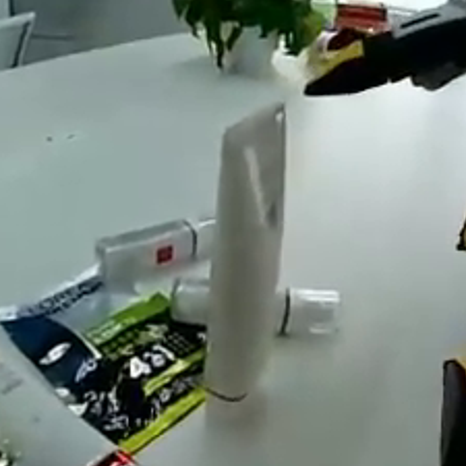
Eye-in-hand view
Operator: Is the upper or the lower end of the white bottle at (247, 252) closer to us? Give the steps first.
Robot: Ends: lower (233, 401); upper (257, 102)
Axis, upper to lower (right, down, forward): x=-0.05, y=0.85, z=0.52
Result: Upper.
